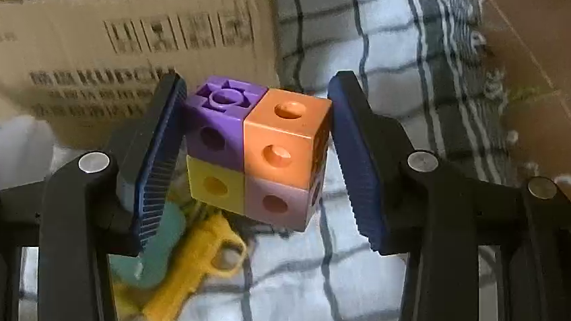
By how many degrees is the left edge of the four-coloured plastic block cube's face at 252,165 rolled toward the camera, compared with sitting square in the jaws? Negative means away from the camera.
-21
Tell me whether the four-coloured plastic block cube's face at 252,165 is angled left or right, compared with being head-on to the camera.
Left
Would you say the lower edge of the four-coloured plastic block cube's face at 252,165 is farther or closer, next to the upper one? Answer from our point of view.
Farther
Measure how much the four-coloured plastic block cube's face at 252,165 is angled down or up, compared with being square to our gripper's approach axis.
Down by 4°
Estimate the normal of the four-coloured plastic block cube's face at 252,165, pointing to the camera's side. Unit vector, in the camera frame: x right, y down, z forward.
(-0.30, 0.66, -0.69)
